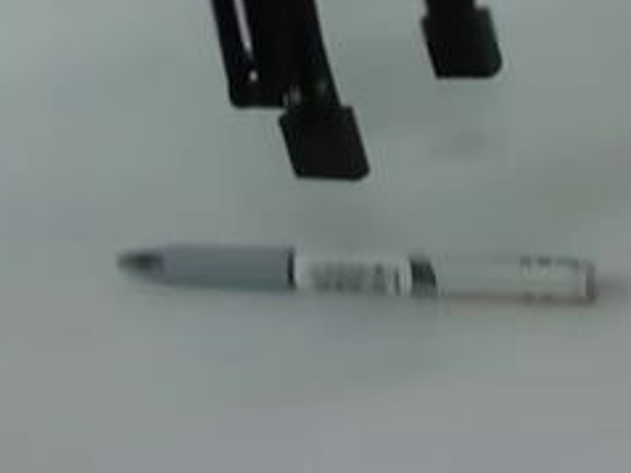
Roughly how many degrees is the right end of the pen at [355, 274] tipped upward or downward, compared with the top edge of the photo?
down by 3 degrees

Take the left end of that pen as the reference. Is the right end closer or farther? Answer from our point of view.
closer

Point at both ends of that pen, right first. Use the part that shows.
[598, 287] and [117, 262]

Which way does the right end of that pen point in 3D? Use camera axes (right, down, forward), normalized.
x=0.97, y=0.04, z=-0.25

